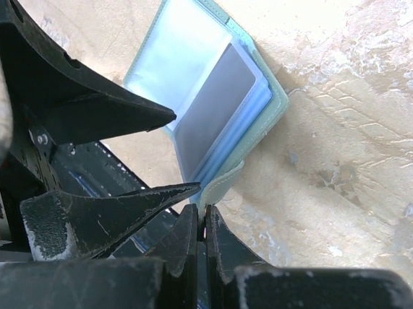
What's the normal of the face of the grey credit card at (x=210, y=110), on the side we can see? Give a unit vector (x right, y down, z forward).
[-0.83, -0.32, -0.46]
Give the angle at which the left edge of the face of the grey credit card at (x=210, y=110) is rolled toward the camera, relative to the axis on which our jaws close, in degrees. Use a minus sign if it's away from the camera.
-56
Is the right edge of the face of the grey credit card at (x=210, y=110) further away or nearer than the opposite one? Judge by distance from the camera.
Nearer
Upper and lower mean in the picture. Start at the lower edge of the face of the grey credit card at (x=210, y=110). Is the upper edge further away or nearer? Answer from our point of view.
Further away
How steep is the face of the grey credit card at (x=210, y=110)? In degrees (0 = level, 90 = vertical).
38°
